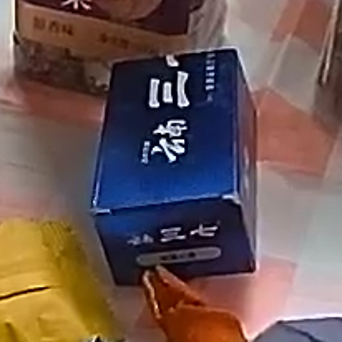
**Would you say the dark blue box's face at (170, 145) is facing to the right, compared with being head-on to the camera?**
no

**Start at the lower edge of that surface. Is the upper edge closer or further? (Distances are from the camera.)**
further

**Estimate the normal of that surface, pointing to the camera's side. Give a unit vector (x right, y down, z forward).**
x=-0.15, y=-0.78, z=-0.61

